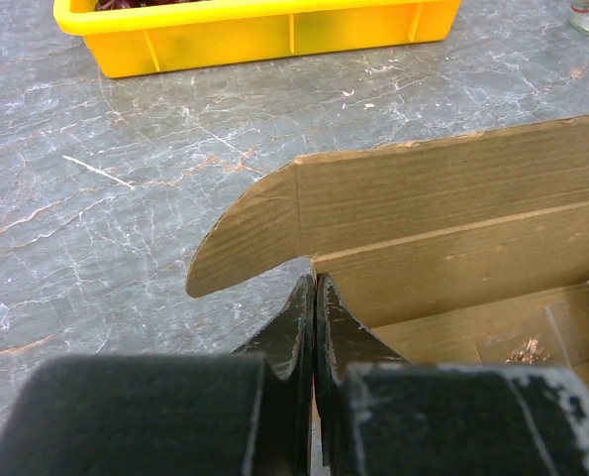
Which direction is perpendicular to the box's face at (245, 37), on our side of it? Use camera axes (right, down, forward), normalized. [0.23, 0.90, -0.36]
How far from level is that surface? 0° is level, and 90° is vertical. 80°
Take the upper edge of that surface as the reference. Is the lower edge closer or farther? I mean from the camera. farther
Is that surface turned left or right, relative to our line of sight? right
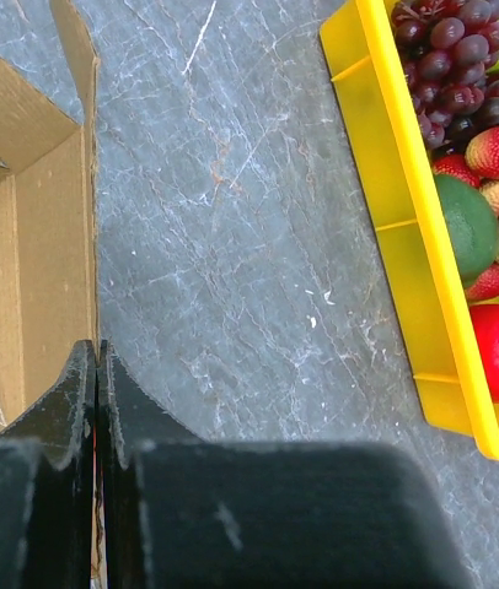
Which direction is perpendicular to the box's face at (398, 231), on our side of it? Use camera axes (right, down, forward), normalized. [-0.87, 0.28, -0.40]
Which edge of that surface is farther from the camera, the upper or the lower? lower
